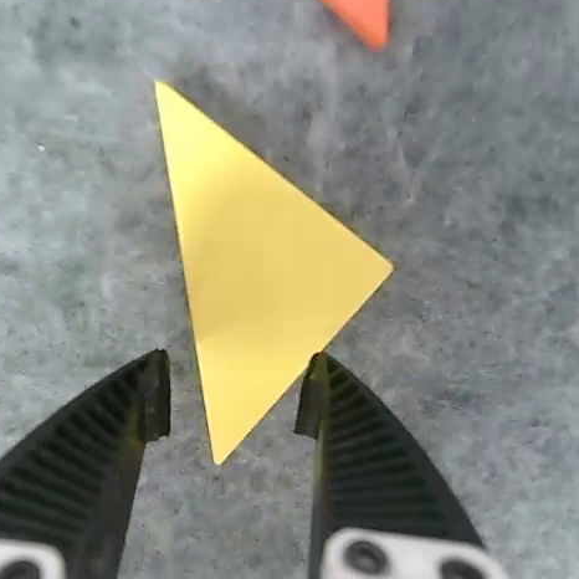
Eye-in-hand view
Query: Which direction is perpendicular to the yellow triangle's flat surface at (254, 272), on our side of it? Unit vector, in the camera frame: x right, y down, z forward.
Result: [0.15, 0.31, -0.94]
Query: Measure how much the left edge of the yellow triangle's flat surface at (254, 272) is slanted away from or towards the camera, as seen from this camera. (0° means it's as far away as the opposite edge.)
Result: 6 degrees towards the camera
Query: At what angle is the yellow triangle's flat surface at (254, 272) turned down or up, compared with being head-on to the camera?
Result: 16 degrees down
